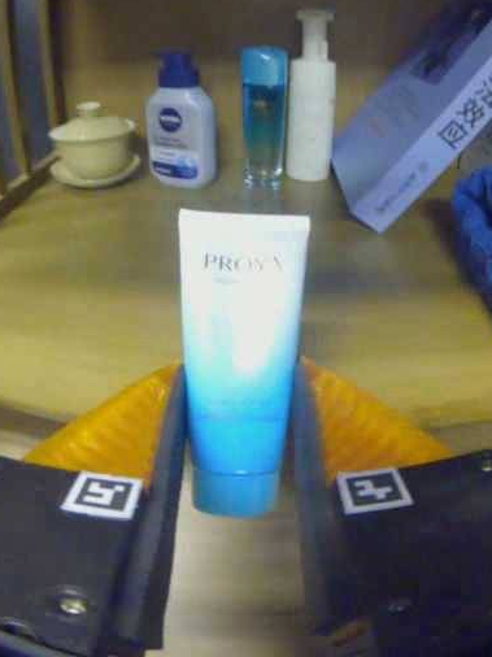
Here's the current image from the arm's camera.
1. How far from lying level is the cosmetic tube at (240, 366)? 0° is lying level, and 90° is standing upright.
54 degrees
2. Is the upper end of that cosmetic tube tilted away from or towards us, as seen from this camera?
towards
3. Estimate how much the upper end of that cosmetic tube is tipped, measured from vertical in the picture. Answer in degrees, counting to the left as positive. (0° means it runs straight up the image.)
-4
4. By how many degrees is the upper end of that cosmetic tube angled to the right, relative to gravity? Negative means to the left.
4
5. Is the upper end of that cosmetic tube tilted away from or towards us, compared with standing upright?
away
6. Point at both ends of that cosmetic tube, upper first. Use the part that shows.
(249, 212) and (229, 517)
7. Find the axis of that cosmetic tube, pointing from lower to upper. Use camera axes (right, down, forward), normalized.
[0.05, -0.98, -0.19]
